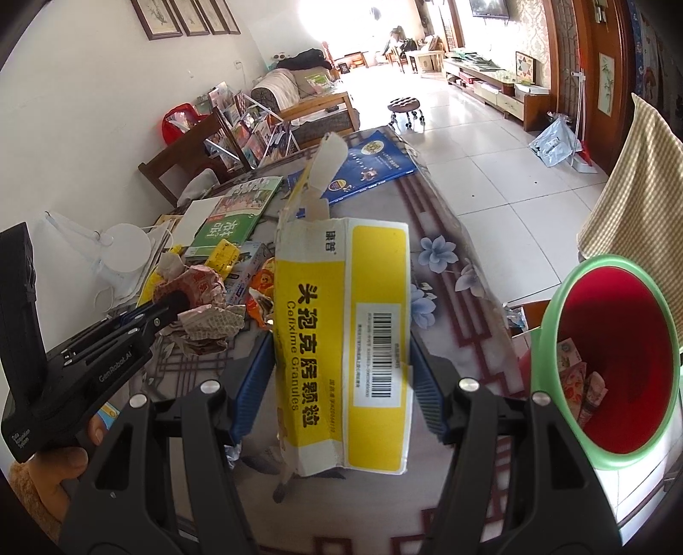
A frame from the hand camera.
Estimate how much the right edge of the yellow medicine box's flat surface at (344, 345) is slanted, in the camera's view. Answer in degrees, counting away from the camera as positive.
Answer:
0
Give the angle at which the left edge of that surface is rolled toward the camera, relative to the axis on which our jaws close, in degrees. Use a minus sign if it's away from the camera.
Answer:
-1
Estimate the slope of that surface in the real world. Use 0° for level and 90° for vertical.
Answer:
33°.
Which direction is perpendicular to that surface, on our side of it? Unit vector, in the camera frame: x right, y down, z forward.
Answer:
(-0.01, -0.13, -0.99)
